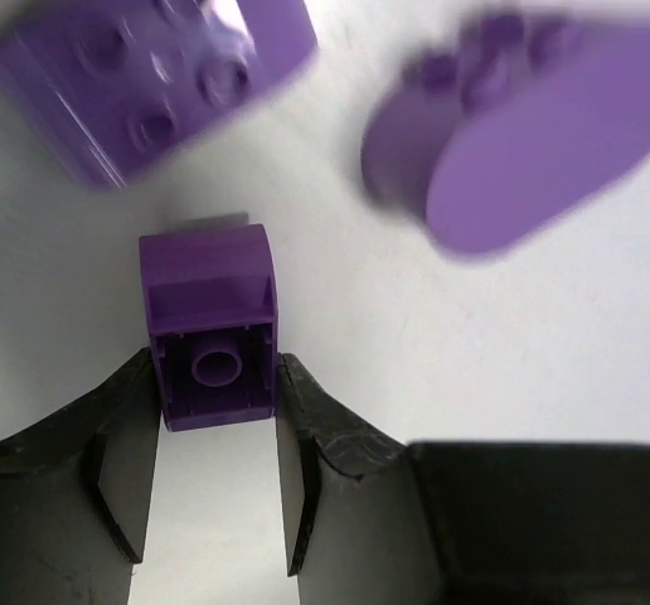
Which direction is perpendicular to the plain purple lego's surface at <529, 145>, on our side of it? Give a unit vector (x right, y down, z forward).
[0.37, 0.57, -0.74]
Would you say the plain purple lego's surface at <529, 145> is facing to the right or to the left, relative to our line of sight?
Right.
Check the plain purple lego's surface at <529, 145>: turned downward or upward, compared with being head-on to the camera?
Down.
